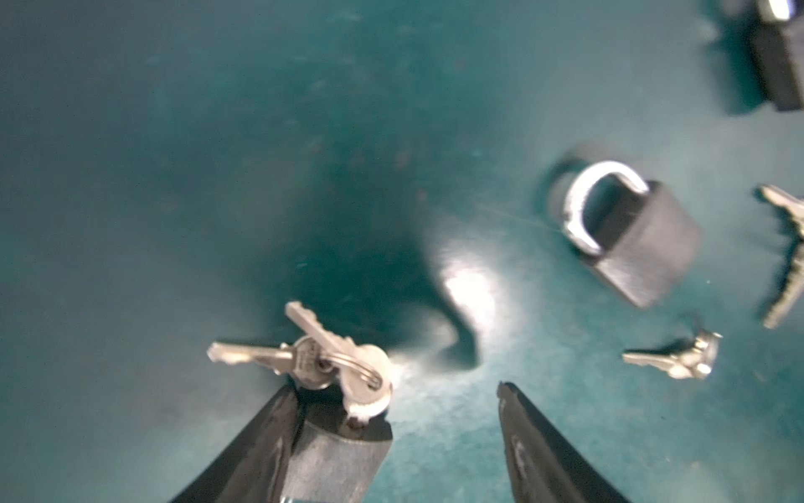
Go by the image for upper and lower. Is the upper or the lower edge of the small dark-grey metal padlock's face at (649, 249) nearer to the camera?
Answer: Upper
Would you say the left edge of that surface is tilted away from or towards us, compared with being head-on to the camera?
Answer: Towards
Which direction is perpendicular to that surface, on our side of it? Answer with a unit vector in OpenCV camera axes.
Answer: x=0.17, y=0.31, z=-0.94
